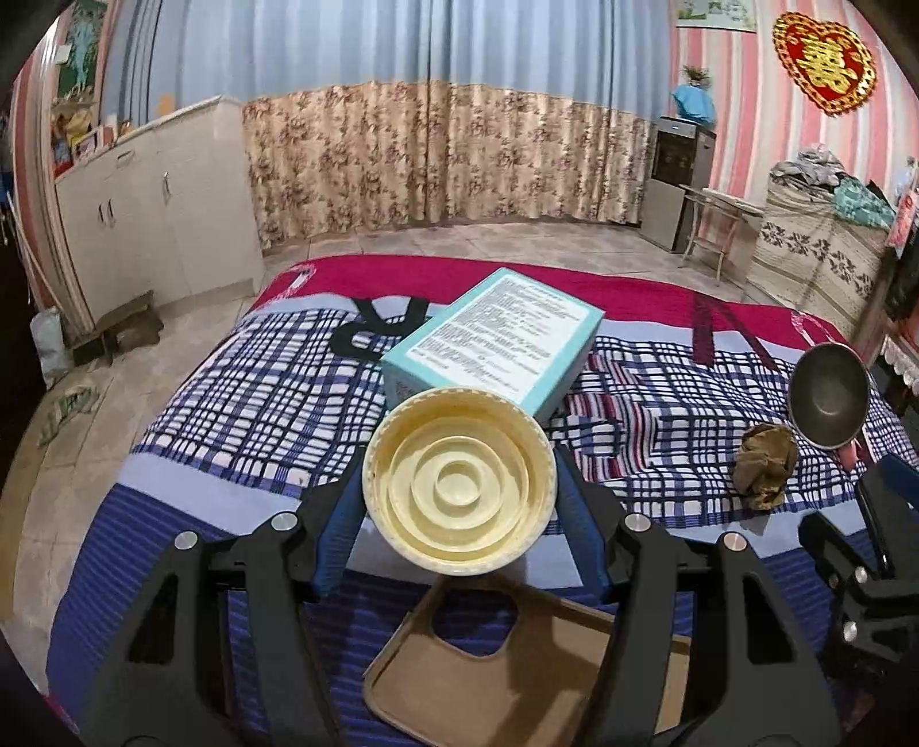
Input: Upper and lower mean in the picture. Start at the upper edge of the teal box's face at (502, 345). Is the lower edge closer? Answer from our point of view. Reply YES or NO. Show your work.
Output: Normal (right, down, forward): x=0.06, y=-0.69, z=-0.72
Result: YES
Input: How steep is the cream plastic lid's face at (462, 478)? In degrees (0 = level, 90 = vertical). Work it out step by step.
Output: Normal (right, down, forward): x=-0.06, y=-0.54, z=-0.84
Up: x=0.05, y=-0.71, z=-0.70
Result: 14 degrees
